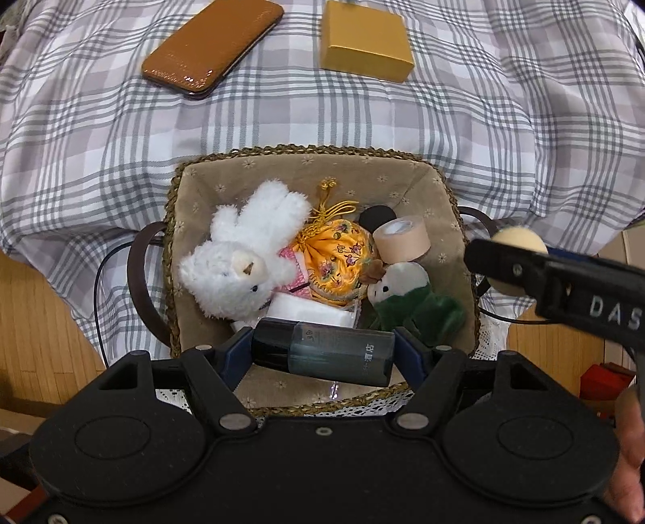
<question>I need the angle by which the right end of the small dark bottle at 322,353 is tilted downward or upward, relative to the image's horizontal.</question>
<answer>11 deg down.</answer>
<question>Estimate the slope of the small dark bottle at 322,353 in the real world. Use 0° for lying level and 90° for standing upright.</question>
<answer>19 deg.</answer>
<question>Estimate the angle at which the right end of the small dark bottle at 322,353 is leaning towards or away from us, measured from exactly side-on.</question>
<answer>8 deg towards.</answer>
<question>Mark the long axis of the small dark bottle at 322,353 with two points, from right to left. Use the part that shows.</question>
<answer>392,364 and 252,338</answer>
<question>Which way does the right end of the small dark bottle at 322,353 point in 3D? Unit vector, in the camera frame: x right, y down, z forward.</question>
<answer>[0.97, 0.14, -0.18]</answer>
